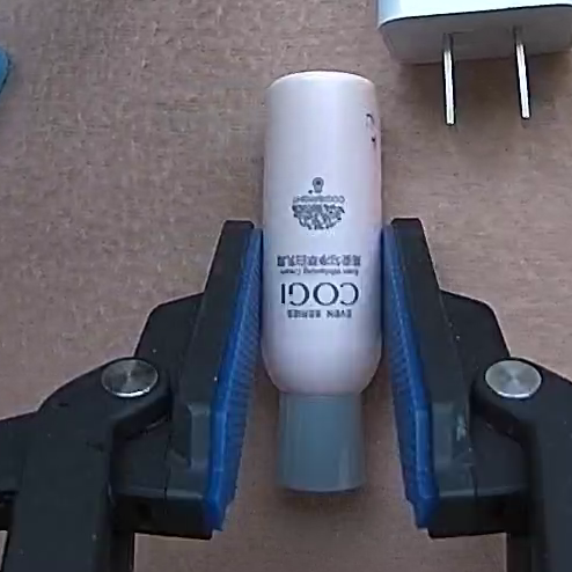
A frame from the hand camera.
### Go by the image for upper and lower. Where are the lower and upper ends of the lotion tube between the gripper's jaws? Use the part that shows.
(325, 491) and (321, 71)

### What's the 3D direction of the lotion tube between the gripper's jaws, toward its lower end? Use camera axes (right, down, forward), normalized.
[0.00, 1.00, 0.02]

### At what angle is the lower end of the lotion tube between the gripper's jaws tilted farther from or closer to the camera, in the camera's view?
farther by 1 deg

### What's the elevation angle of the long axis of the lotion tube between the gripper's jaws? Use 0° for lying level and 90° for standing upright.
3 deg

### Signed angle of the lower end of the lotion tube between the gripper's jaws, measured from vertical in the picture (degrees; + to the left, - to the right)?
-1

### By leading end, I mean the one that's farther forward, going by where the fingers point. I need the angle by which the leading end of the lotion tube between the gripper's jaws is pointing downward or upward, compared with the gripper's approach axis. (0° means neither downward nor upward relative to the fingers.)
up by 58 deg

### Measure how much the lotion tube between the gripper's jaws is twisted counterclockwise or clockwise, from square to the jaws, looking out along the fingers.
CCW by 1 deg

